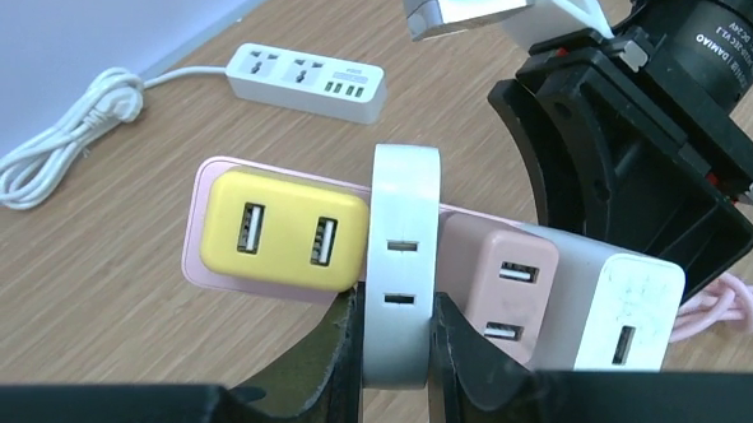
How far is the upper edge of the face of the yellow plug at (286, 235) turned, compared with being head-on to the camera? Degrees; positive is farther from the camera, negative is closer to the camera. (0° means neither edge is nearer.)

-5

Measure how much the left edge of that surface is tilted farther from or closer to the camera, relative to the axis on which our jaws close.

5° closer

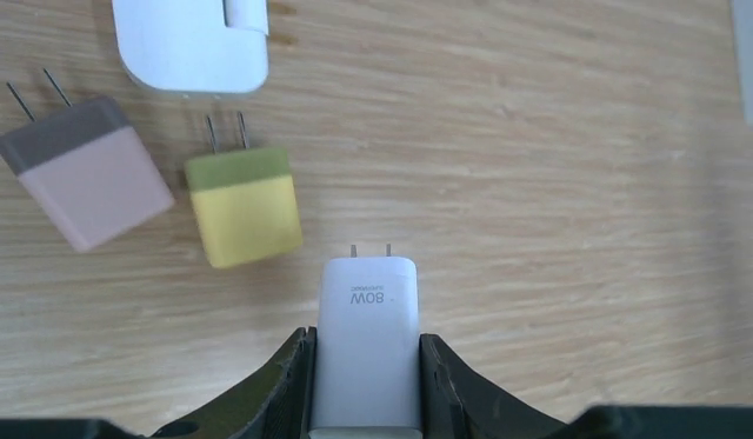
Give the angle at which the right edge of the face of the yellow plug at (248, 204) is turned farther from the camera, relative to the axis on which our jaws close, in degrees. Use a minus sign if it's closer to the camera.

24

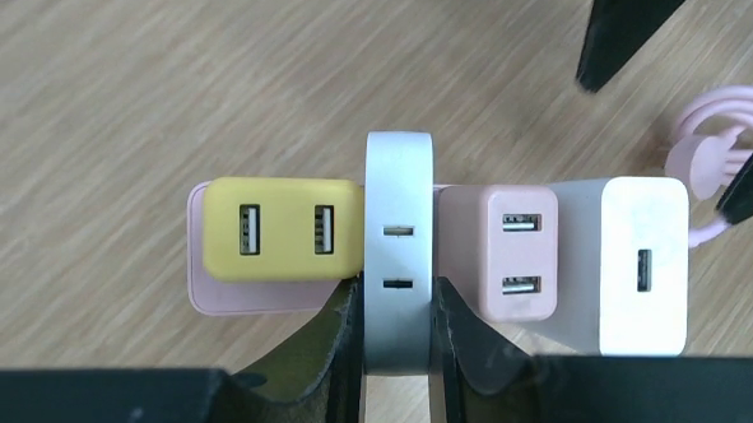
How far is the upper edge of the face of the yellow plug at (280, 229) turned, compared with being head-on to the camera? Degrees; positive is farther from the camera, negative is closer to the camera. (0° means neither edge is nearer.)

1

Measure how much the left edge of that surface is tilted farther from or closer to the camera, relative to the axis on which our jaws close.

11° closer

